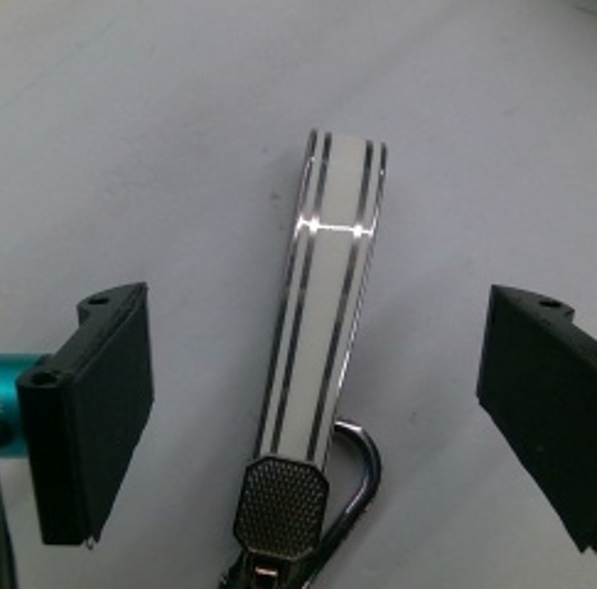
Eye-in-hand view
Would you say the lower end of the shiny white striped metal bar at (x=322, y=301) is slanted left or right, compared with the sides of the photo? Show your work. Ends: lower (x=286, y=462); upper (x=358, y=138)
Result: Left
